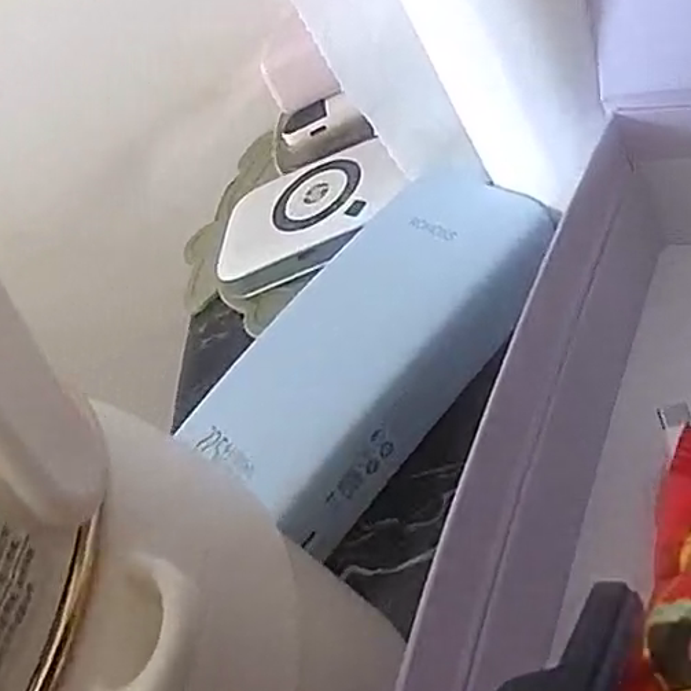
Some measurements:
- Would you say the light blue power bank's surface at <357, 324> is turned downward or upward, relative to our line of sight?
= Upward
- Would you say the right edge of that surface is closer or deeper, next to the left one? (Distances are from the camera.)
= Closer
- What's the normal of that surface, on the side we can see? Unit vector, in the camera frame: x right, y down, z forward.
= [-0.48, -0.62, -0.63]
